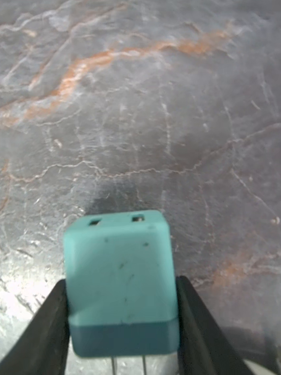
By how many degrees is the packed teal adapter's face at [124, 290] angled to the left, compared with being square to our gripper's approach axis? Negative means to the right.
3
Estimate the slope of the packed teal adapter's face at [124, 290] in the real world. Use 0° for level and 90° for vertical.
4°
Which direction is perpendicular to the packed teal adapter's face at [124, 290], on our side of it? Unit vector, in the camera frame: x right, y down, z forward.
x=0.05, y=0.03, z=-1.00
